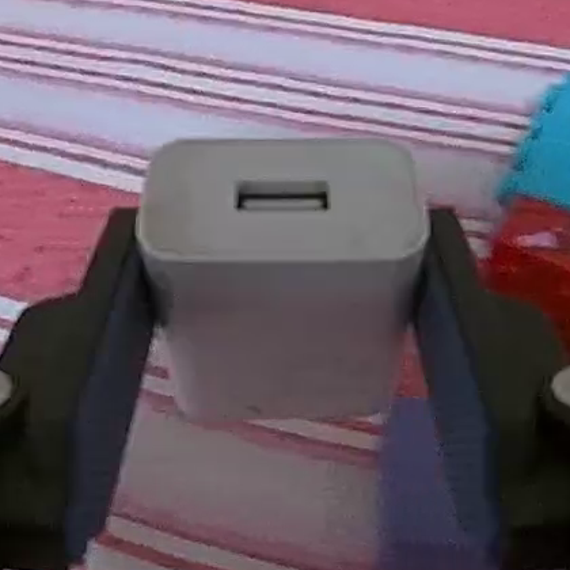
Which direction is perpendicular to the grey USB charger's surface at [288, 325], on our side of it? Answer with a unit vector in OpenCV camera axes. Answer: (0.01, 0.79, -0.61)
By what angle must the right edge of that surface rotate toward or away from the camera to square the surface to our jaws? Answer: 0°
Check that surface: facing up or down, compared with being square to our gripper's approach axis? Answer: down
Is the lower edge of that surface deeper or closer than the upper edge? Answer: deeper
